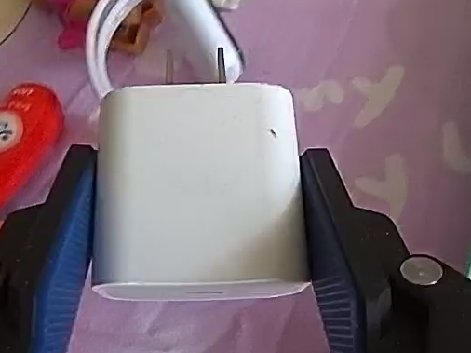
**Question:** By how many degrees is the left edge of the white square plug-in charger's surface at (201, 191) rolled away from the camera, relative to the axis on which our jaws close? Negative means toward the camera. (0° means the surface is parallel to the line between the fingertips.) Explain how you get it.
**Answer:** Normal (right, down, forward): [0.05, -0.28, -0.96]
Line between the fingertips: [1.00, -0.01, 0.08]
Result: 1

